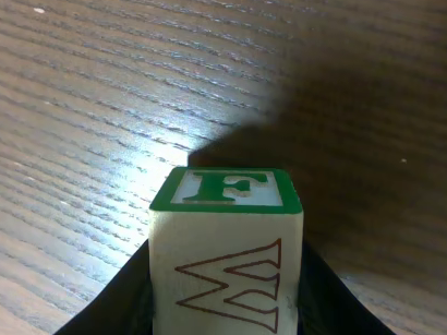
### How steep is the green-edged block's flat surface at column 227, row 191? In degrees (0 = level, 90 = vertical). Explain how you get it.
Normal (right, down, forward): [0.00, -0.94, -0.35]
Up: [-0.21, 0.27, -0.94]
Result: 85 deg

